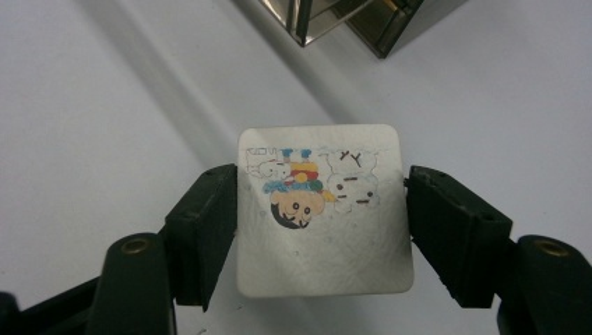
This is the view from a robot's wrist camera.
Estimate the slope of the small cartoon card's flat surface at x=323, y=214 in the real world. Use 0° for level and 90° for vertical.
8 degrees

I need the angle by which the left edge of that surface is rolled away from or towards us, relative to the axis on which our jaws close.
0 degrees

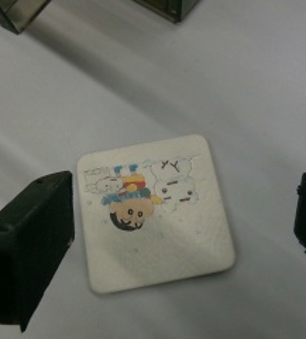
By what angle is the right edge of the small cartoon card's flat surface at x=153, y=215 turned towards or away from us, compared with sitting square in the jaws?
3 degrees towards us

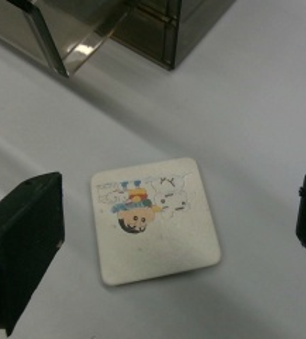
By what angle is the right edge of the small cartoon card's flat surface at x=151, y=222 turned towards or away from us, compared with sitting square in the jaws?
0 degrees

